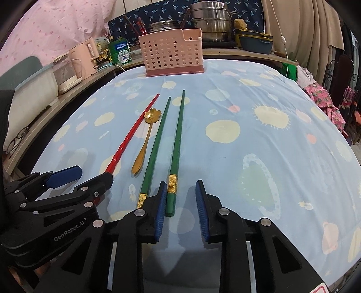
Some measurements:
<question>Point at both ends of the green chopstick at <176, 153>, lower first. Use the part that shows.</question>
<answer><168, 217> and <184, 90></answer>
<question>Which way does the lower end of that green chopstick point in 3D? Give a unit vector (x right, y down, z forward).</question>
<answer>x=-0.07, y=0.71, z=-0.70</answer>
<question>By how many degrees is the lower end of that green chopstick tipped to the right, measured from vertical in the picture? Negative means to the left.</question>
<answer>-7</answer>
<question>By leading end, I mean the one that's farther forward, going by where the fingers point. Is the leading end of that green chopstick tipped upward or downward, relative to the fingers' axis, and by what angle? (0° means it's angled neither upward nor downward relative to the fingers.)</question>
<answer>32° up</answer>
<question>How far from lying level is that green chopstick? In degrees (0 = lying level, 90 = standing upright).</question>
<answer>1°</answer>
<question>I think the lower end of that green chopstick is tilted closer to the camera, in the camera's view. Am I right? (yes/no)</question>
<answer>yes</answer>
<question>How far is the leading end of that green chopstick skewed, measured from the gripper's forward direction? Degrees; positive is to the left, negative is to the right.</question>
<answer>-4</answer>
